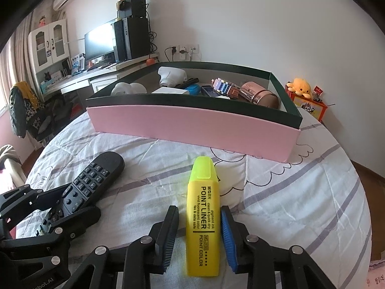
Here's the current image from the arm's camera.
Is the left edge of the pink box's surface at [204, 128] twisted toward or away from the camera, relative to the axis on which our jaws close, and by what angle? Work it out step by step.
Normal (right, down, forward): [-0.29, 0.59, -0.76]
Line between the fingertips: [1.00, 0.00, -0.03]
Result: away by 16 degrees
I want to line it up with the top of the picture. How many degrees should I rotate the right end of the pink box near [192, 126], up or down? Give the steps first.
Ends: right [296, 149]; left [86, 118]
Result: turn it up by 9 degrees
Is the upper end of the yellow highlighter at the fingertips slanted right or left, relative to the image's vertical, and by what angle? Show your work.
Ends: upper [203, 156]; lower [202, 276]
Result: 0 degrees
